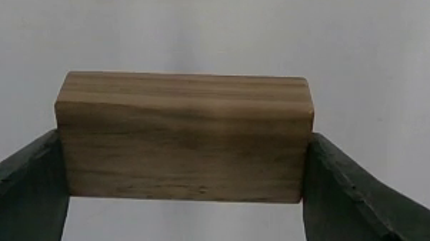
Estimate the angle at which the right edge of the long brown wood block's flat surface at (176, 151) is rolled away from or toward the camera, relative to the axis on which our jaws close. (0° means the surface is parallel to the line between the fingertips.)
1° toward
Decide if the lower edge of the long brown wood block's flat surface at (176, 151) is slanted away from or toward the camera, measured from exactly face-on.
Away
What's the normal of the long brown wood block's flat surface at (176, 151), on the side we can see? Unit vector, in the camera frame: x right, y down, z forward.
[-0.01, 0.63, -0.78]
